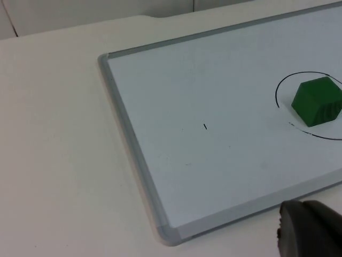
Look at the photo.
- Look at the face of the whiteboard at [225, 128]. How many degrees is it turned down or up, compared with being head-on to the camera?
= Up by 42 degrees.
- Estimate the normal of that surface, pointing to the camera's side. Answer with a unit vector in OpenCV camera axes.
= (-0.01, -0.66, -0.75)
